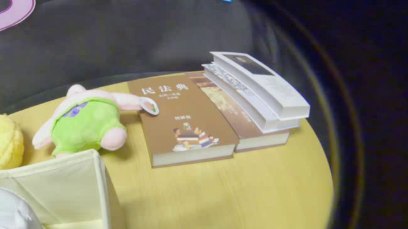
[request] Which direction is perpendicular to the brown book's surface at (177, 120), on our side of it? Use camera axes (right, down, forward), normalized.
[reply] (0.13, -0.79, -0.60)
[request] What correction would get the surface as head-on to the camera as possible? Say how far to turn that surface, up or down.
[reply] turn it down by 50 deg
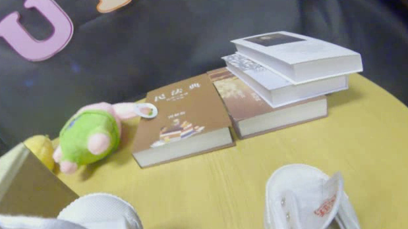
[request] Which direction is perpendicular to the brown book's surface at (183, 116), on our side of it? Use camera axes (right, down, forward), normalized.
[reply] (-0.29, -0.82, -0.50)
